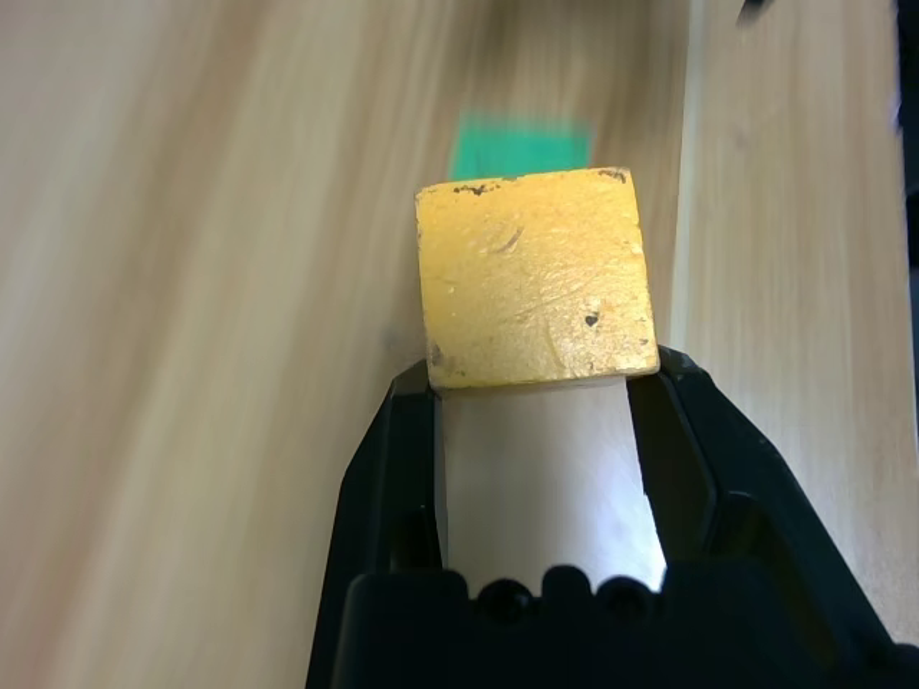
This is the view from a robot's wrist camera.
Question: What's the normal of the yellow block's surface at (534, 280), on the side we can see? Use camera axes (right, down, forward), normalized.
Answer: (-0.09, -0.18, -0.98)

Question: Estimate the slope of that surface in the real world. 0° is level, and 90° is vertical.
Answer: 7°.

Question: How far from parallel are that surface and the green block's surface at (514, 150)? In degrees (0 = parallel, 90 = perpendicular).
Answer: 7°.

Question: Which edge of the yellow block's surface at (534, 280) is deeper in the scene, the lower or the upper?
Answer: Upper.

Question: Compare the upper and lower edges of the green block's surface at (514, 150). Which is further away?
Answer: Upper.

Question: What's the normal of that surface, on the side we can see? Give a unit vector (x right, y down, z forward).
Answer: (-0.09, -0.29, -0.95)

